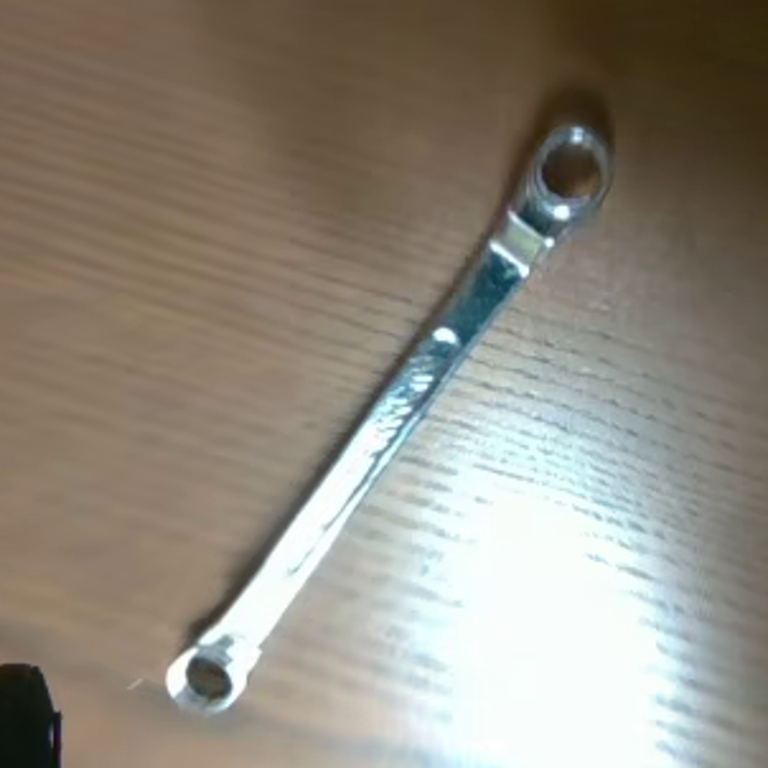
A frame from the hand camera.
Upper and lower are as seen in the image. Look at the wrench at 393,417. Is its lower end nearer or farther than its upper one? Farther
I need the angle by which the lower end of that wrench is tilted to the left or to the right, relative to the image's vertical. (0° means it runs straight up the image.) Left by 35°
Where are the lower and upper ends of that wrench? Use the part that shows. 185,710 and 596,133
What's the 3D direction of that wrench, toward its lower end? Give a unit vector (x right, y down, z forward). [-0.54, 0.78, 0.33]
